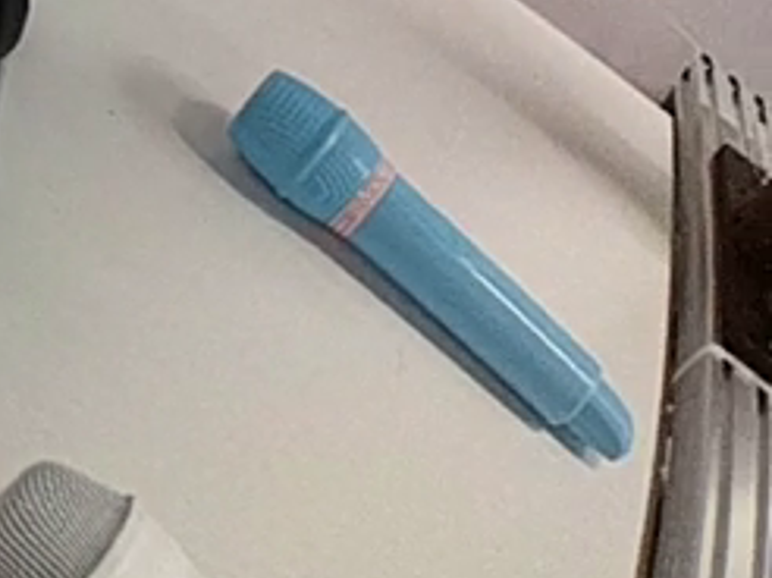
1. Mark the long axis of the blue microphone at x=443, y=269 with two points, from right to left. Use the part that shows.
x=631, y=447 and x=249, y=100
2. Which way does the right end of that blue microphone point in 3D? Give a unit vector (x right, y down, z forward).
(0.74, 0.64, 0.18)
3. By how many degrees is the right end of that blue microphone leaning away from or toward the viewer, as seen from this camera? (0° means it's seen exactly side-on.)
13° away from the viewer
